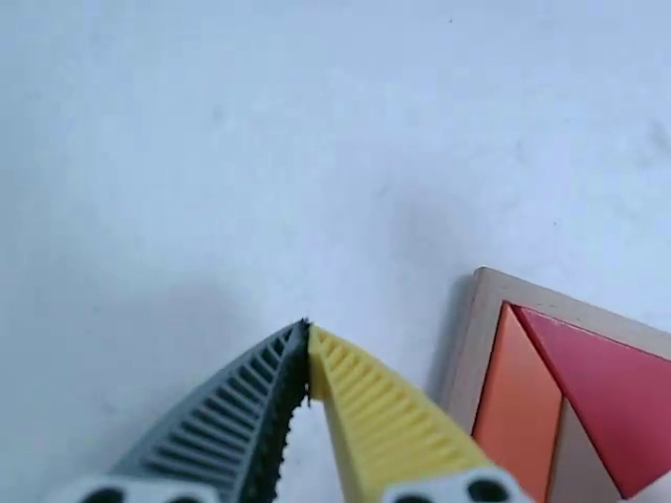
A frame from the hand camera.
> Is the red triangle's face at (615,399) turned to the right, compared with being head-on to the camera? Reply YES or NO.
YES
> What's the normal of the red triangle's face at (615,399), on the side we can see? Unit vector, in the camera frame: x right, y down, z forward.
[0.11, -0.29, -0.95]
